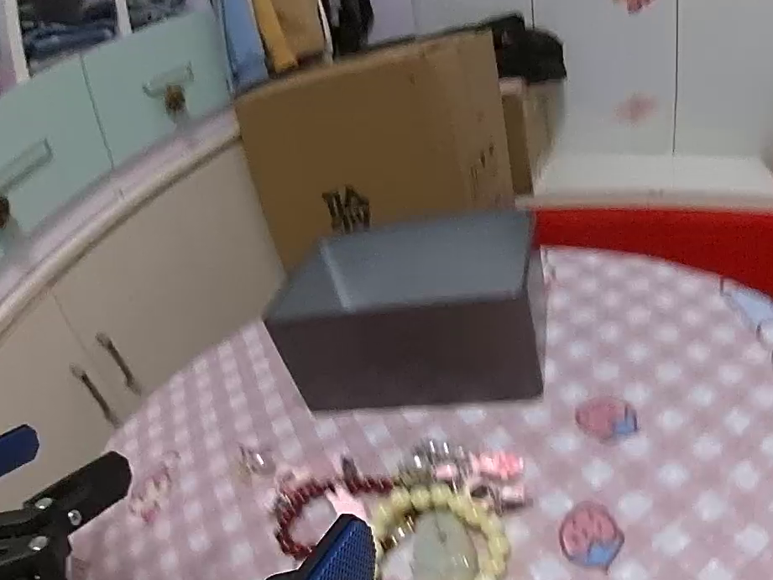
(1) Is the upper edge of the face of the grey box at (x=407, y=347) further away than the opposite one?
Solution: No
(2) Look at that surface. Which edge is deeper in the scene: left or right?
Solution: Left
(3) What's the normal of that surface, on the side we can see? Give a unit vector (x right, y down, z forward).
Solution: x=-0.26, y=0.55, z=-0.80
